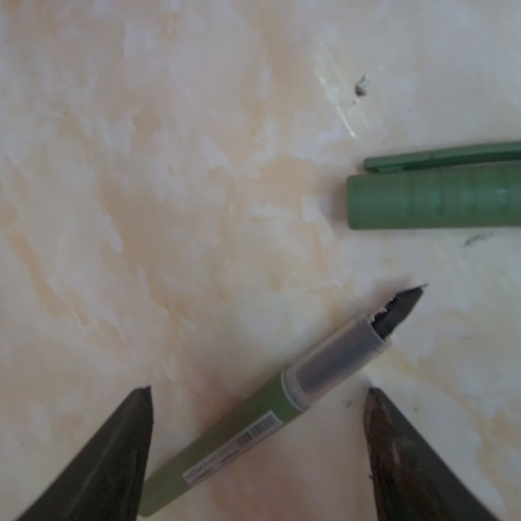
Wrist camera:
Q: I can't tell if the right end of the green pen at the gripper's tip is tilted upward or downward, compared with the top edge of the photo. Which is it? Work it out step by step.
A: Ends: right <426, 290>; left <138, 508>
Result: Upward
